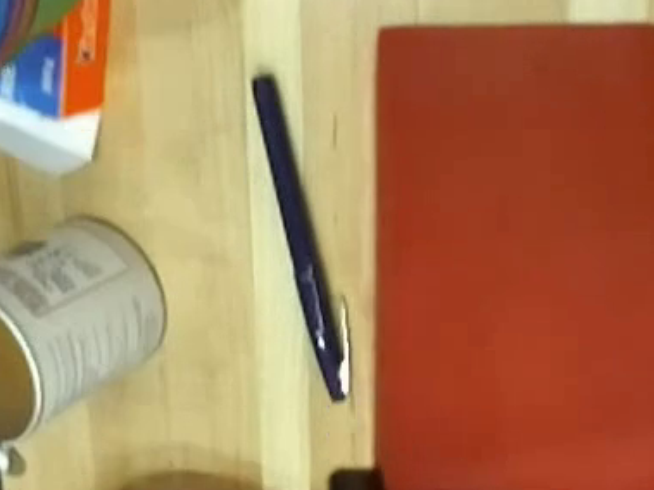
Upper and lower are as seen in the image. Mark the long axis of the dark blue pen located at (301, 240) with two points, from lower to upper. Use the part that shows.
(342, 400) and (259, 75)
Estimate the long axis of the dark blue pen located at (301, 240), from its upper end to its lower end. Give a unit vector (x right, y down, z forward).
x=0.24, y=0.95, z=0.21
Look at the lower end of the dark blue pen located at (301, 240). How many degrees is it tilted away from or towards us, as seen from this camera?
Away by 12 deg.
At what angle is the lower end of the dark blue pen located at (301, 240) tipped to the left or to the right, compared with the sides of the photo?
Right by 14 deg.
